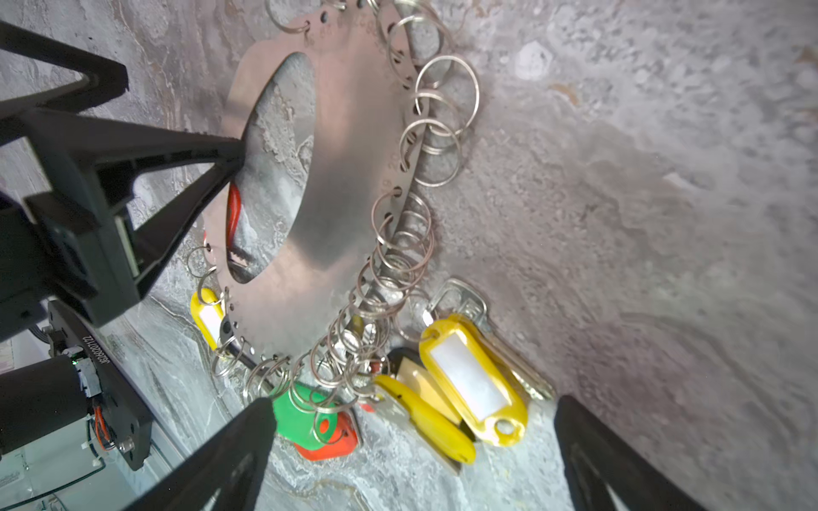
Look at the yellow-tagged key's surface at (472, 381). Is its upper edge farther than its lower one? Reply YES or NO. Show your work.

Normal (right, down, forward): [-0.36, 0.09, -0.93]
Result: NO

